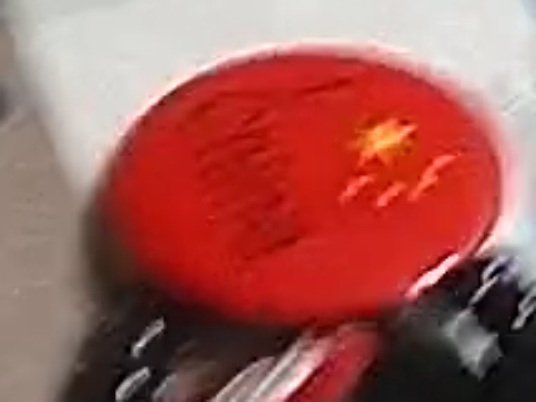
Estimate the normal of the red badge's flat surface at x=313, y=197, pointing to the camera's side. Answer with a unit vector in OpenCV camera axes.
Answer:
[-0.02, -0.68, -0.74]
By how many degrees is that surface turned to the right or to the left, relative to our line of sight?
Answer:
0 degrees
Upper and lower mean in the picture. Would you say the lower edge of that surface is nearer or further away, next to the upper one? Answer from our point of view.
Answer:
Nearer
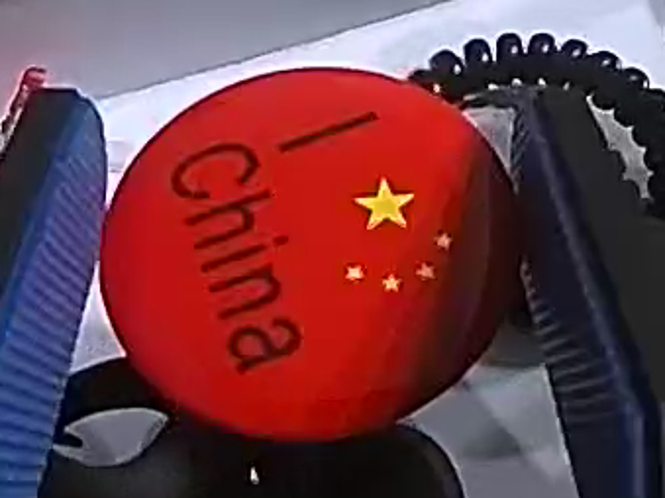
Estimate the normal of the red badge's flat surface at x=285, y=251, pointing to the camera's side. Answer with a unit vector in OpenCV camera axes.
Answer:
[-0.06, -0.38, -0.92]
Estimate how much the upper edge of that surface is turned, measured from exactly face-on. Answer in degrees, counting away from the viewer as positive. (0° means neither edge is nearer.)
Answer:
22
